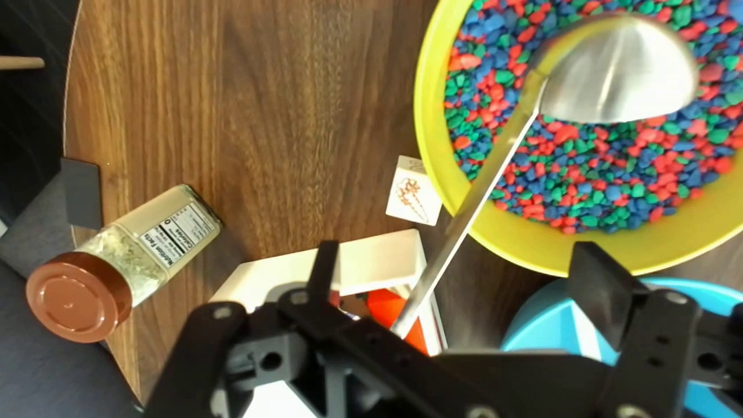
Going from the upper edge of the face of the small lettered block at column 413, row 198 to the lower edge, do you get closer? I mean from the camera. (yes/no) no
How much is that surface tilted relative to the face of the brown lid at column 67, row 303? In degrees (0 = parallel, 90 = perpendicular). 3°
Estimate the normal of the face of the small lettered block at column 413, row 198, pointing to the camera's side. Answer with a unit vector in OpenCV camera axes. (-0.13, 0.37, -0.92)
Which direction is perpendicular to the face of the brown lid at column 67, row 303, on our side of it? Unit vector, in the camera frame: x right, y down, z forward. (-0.08, 0.35, -0.93)
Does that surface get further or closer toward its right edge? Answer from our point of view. closer
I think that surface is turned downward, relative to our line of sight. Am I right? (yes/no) yes
